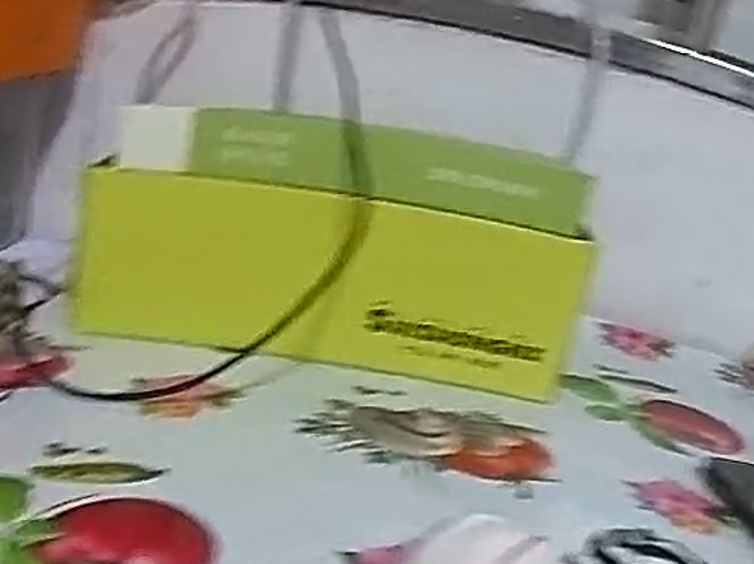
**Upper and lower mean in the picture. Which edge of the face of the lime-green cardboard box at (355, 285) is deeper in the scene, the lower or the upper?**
lower

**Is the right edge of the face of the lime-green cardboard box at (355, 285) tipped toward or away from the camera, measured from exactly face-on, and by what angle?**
toward by 4°

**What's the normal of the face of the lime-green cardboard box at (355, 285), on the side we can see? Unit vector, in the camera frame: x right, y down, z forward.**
x=-0.05, y=0.28, z=-0.96

